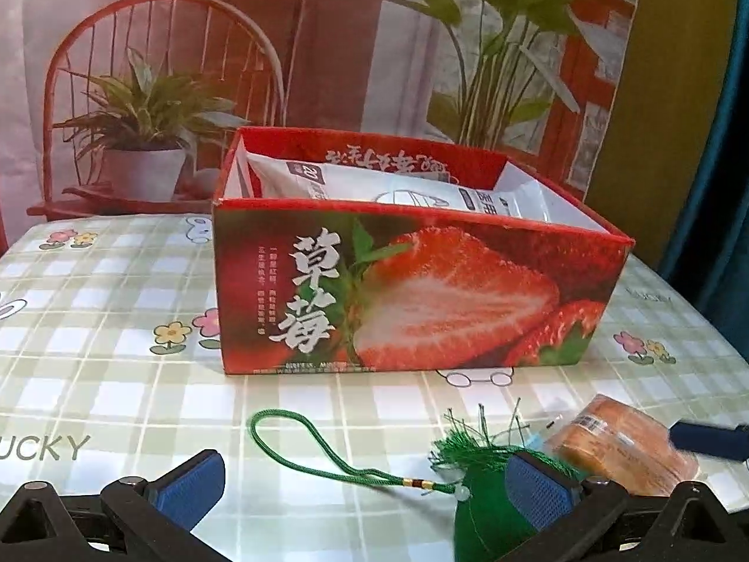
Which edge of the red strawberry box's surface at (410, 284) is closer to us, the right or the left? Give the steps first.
Normal (right, down, forward): [0.20, 0.51, -0.84]
Result: left
